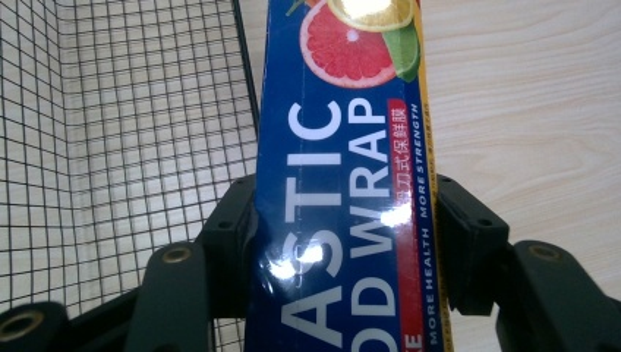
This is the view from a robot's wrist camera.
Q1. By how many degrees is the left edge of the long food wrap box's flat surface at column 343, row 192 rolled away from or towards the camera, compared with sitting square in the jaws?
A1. 3° away.

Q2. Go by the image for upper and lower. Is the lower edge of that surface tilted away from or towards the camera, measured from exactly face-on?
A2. Towards.

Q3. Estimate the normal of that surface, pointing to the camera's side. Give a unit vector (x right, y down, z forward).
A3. [-0.06, -0.30, -0.95]

